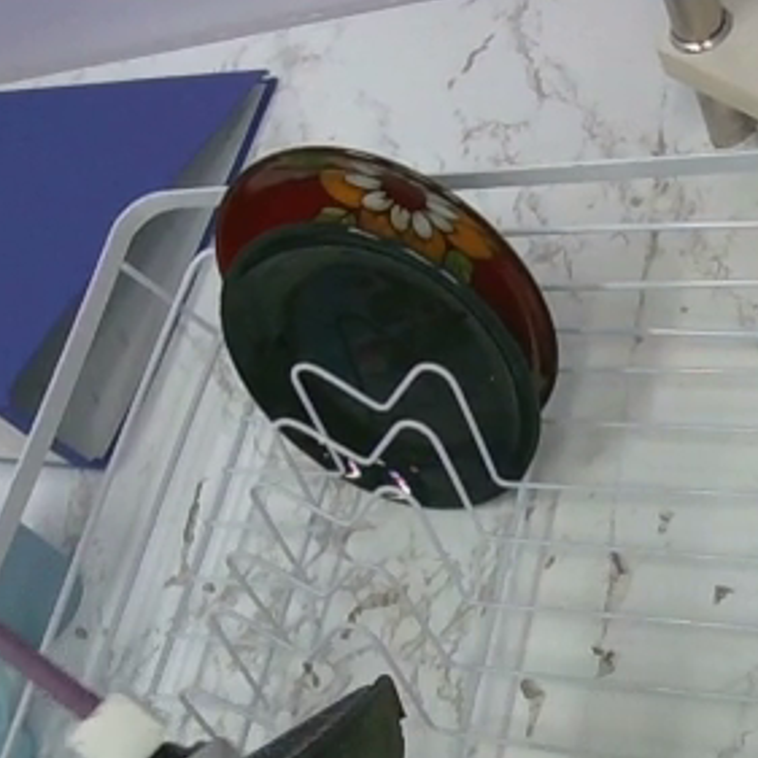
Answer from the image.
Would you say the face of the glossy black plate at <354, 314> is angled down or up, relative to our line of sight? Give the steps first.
Normal (right, down, forward): (-0.47, 0.48, -0.74)
Result: Down.
